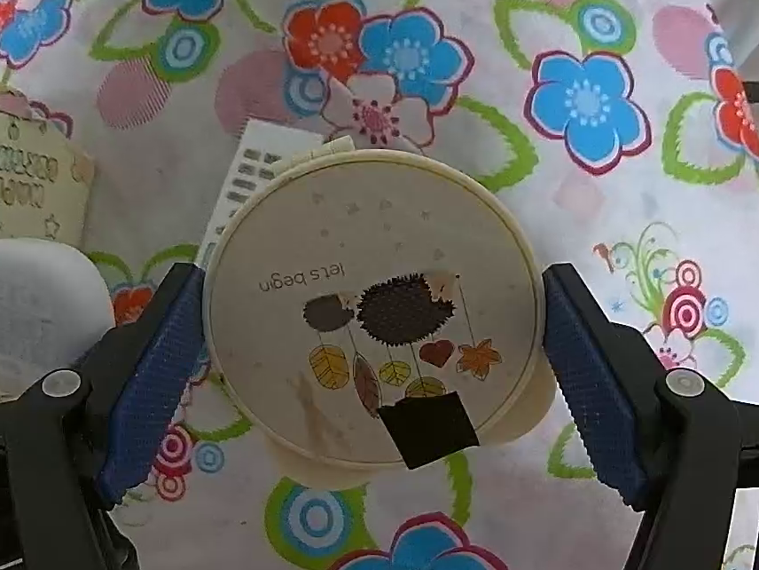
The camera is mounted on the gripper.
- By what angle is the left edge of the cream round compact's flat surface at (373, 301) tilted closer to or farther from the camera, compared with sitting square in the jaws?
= 2° farther.
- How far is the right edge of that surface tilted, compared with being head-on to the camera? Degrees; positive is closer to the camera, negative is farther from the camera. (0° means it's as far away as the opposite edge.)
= 2
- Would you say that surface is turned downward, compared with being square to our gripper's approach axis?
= No.
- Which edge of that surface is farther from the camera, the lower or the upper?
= Lower.
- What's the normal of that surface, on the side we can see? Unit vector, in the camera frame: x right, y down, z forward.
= x=-0.02, y=0.25, z=-0.97
